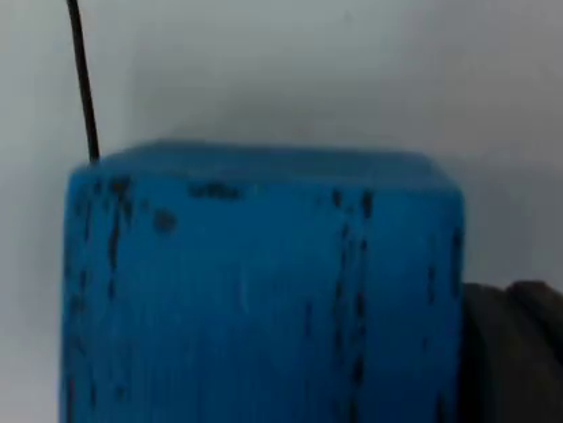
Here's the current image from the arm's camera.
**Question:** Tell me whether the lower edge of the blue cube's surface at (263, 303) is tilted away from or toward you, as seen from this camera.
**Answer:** Away.

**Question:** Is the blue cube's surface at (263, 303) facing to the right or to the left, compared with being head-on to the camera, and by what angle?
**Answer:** Left by 5 degrees.

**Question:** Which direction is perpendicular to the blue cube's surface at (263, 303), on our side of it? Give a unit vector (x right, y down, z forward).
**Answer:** x=-0.07, y=0.07, z=-1.00

